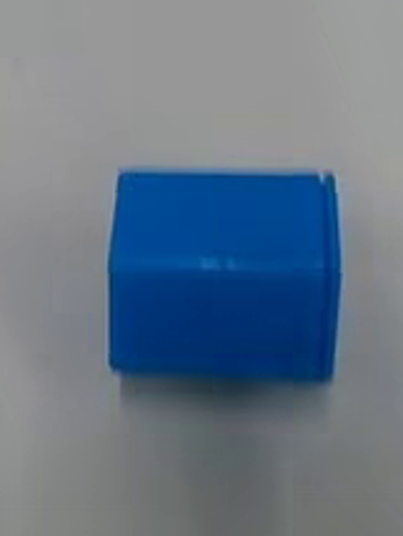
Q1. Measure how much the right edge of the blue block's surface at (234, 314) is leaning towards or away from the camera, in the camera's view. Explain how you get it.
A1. Normal (right, down, forward): (-0.06, 0.60, -0.80)
Result: Towards by 3 degrees

